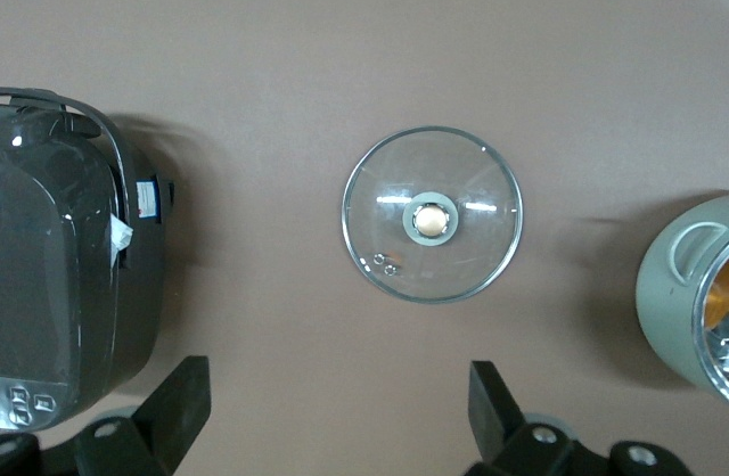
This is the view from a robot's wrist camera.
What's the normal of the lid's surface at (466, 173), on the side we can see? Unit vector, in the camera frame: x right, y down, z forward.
x=-0.11, y=0.11, z=-0.99
